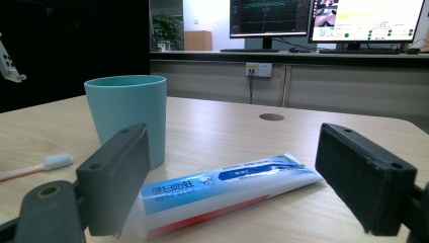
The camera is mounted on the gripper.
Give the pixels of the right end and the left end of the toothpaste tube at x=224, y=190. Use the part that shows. x=316, y=162 and x=128, y=218
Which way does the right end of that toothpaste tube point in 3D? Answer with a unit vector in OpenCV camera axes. x=0.87, y=-0.10, z=0.49
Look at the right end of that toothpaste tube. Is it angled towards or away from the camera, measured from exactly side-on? Away
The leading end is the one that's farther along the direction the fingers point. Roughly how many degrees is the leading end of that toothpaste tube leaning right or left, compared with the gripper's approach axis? Right by 61°
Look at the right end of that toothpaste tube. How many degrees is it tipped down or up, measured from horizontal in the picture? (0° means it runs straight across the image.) Up by 17°
